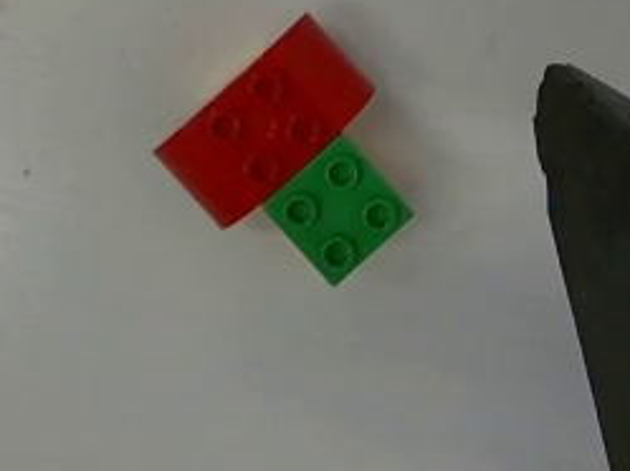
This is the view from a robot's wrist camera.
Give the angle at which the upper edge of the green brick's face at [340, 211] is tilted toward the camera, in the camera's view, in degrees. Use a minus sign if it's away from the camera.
10
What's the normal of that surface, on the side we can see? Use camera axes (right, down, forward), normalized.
(0.05, 0.20, -0.98)
